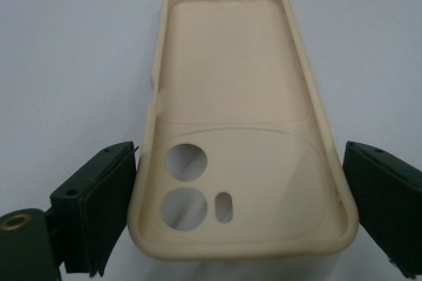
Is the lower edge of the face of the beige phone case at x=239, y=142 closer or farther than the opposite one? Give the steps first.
Normal (right, down, forward): (-0.02, -0.54, -0.84)
Result: closer
